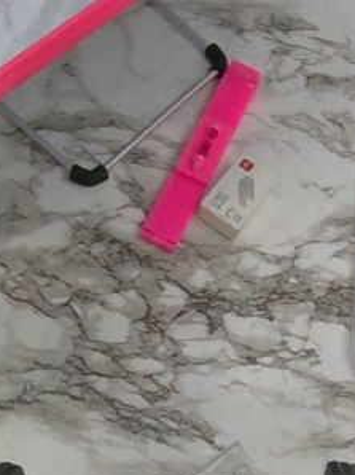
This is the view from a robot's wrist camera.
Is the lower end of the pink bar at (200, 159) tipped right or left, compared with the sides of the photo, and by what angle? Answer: left by 28 degrees
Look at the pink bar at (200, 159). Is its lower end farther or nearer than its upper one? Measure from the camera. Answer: nearer
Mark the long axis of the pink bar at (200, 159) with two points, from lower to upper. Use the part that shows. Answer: (155, 245) and (249, 66)
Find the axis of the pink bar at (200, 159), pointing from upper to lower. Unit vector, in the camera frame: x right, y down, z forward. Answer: [-0.41, 0.78, -0.48]
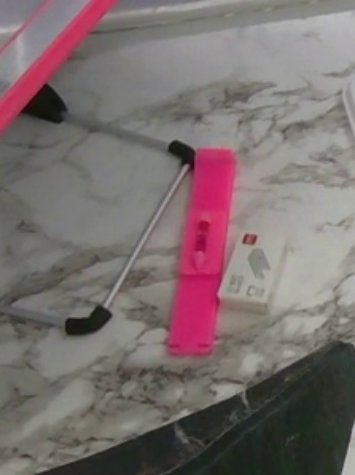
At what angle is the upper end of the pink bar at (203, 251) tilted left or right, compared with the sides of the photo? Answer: right by 8 degrees
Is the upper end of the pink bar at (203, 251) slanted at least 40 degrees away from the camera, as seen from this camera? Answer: no
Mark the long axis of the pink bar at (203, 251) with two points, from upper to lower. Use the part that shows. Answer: (217, 147) and (188, 355)
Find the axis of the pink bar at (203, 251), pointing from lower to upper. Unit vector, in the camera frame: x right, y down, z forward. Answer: [0.13, -0.86, 0.50]
